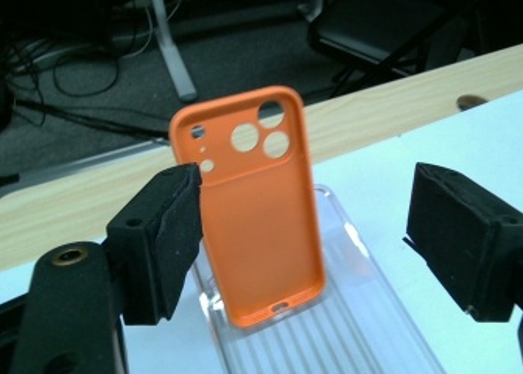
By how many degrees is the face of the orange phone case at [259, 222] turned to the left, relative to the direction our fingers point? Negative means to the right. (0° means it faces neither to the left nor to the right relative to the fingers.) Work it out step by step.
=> Normal (right, down, forward): x=0.27, y=0.33, z=-0.90
Fingers: x=0.06, y=-0.30, z=0.95
Result: -19
